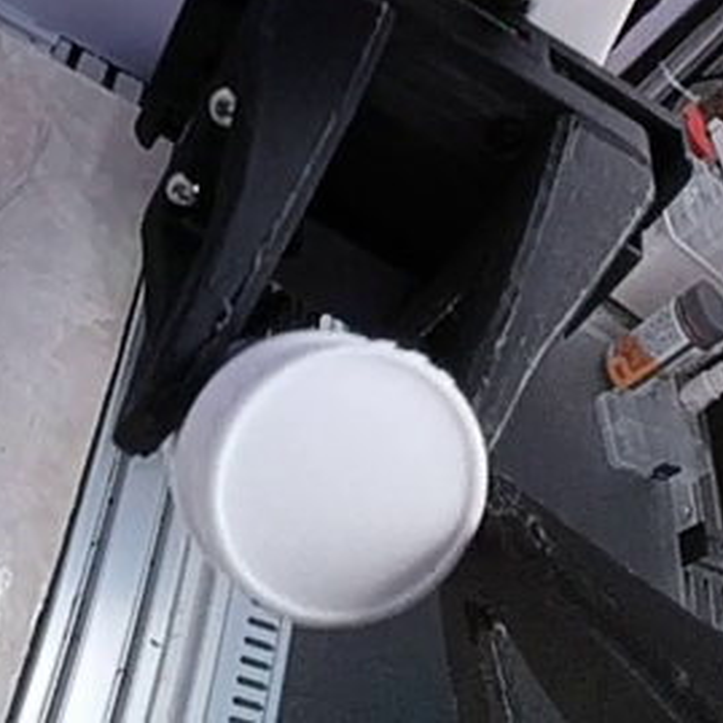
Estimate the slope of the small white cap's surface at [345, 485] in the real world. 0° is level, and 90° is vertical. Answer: 36 deg
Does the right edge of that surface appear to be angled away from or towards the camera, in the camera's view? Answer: Away
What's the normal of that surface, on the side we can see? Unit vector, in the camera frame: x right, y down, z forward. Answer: (0.31, -0.02, -0.95)
